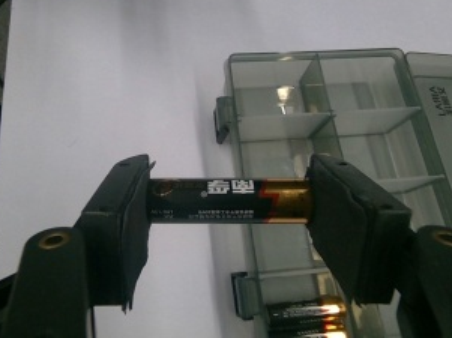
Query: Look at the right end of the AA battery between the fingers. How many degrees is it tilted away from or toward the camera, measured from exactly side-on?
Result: 6° away from the camera.
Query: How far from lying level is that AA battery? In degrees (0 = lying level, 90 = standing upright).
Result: 2°.
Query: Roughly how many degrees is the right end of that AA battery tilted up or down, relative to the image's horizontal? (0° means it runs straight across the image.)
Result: 0°.
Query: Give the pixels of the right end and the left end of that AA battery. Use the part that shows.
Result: 311,201 and 148,201
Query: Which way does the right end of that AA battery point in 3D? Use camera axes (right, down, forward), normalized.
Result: (1.00, 0.00, 0.08)
